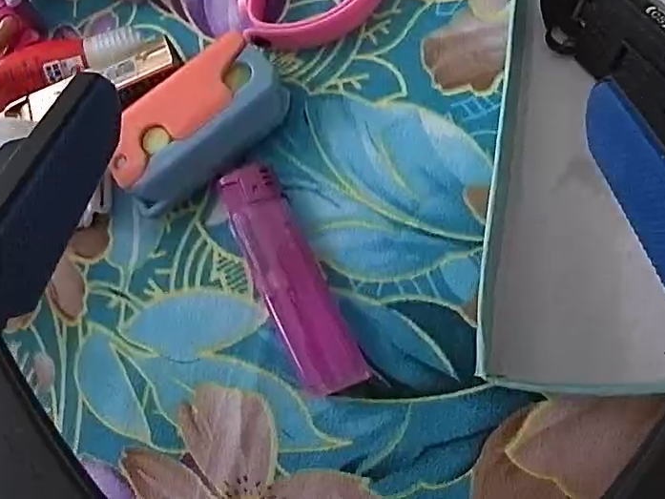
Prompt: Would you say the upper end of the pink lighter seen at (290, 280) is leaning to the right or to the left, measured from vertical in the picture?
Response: Left.

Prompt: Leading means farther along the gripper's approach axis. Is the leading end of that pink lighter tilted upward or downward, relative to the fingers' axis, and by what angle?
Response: 27° up.

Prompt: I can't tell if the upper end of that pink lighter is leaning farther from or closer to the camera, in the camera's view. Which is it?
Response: Farther.

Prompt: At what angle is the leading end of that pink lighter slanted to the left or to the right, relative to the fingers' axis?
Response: 27° left.

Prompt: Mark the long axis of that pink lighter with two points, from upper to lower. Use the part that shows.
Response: (242, 166) and (344, 389)

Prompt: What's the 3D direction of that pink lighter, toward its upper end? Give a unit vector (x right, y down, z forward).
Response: x=-0.40, y=-0.88, z=0.25

